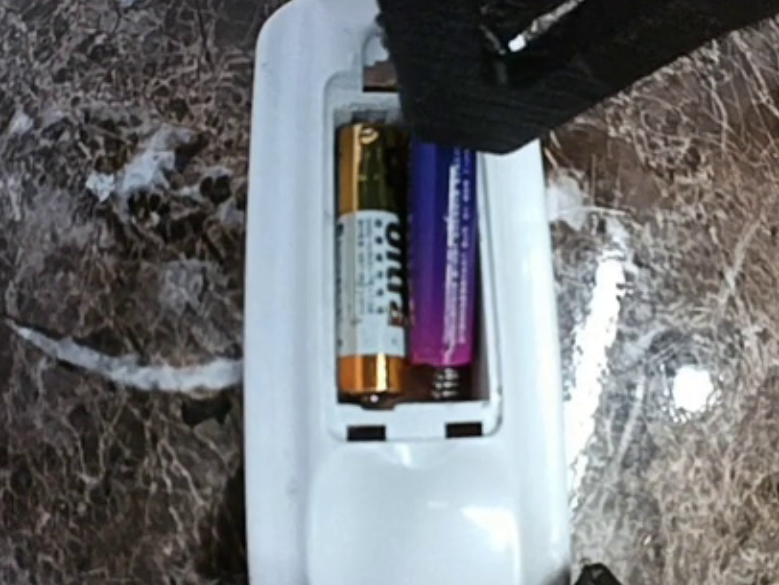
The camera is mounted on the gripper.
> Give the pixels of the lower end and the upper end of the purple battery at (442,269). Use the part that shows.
(438,398) and (444,140)
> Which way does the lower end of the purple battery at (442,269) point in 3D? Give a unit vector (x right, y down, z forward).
[-0.03, 0.99, -0.14]
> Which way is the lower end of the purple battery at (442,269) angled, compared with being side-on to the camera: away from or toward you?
Toward me.
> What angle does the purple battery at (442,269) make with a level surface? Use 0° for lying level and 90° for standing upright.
6°.
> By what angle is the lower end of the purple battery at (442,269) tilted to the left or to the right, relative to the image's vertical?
To the left by 1°.
